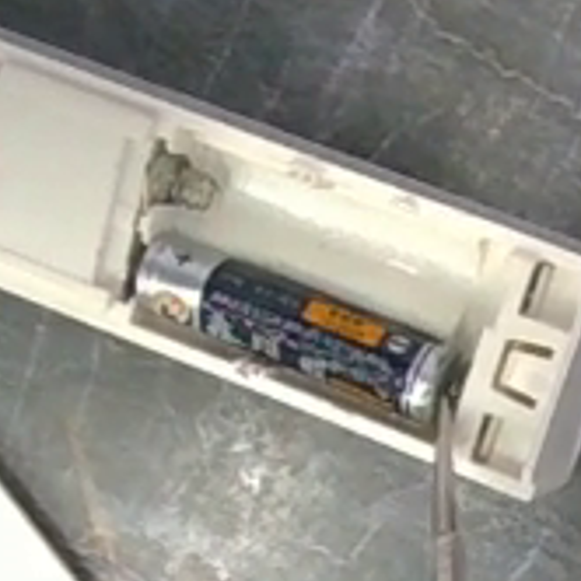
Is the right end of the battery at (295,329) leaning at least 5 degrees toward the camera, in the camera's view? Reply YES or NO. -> YES
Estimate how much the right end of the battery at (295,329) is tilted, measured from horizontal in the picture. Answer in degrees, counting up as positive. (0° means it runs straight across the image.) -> -22
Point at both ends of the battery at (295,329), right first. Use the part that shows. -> (447,391) and (138,264)
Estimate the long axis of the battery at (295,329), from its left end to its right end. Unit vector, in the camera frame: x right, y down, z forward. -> (0.87, 0.33, -0.37)
